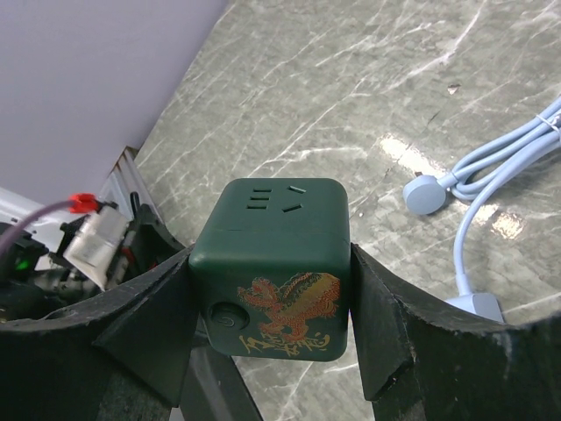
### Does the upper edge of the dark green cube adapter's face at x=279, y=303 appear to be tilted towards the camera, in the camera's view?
Yep

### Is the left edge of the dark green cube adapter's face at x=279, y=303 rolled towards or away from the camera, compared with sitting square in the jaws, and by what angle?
5 degrees away from the camera

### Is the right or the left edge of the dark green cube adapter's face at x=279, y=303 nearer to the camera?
The right edge

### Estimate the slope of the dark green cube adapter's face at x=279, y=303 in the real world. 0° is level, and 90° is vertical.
55 degrees

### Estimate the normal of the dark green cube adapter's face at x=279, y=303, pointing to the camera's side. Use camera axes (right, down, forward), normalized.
x=-0.11, y=0.53, z=-0.84

